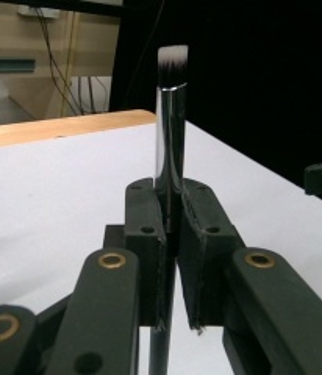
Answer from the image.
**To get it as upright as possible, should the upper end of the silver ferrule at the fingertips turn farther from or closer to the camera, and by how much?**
Turn it closer to the camera by 12 degrees.

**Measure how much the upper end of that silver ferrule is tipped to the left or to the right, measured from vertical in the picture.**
Right by 1 degree.

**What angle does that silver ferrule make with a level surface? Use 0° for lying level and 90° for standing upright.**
70 degrees.

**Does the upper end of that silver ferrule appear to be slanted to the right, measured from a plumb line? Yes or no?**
No.

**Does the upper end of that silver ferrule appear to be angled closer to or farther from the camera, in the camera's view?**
Closer.

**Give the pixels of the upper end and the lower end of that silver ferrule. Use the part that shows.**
(171, 85) and (169, 232)

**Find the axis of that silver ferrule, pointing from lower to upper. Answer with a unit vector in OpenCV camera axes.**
x=0.01, y=-0.95, z=-0.31

